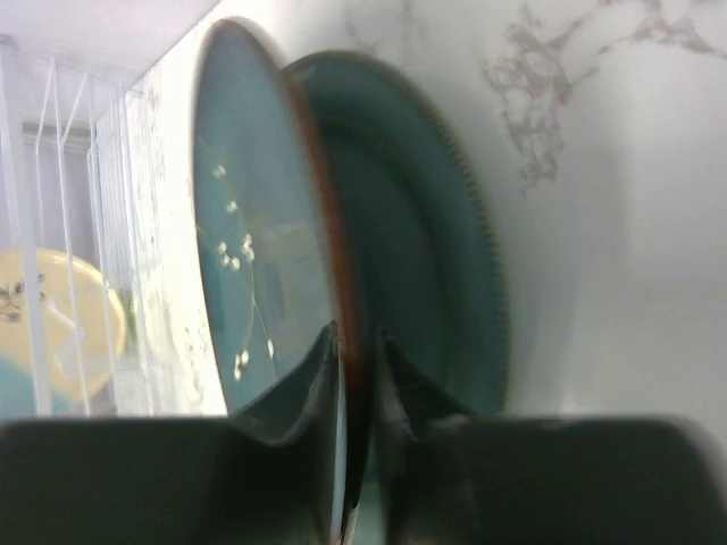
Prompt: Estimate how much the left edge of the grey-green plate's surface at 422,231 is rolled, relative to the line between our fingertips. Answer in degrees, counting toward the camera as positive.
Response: -47

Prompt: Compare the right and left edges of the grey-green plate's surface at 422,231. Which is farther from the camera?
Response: the left edge

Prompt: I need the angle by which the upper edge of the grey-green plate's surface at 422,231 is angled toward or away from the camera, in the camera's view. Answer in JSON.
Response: {"direction": "toward", "degrees": 4}

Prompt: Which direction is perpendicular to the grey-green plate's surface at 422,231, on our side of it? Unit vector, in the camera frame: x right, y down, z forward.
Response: [-0.72, 0.12, -0.68]

